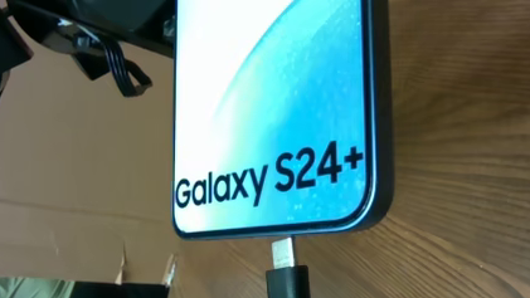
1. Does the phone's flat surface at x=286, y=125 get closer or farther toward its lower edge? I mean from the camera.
Closer.
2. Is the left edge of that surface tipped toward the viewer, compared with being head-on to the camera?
No.
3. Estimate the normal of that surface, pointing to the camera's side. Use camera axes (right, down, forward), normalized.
x=-0.73, y=-0.18, z=-0.66
